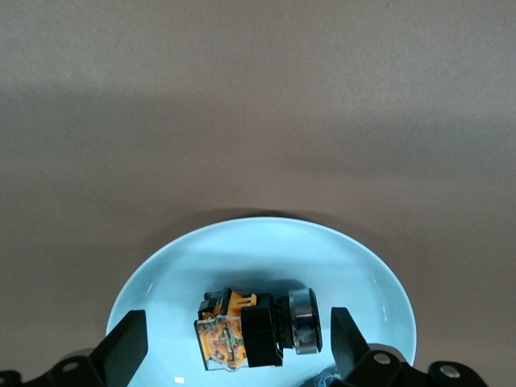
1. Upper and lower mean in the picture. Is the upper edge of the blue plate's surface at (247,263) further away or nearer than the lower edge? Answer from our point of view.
nearer
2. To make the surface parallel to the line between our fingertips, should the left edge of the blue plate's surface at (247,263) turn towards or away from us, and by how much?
turn it away from us by 1 degree
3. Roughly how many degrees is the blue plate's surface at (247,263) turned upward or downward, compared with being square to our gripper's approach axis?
down by 12 degrees
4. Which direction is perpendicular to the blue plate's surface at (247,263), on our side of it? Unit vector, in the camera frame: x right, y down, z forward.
x=0.02, y=0.28, z=-0.96
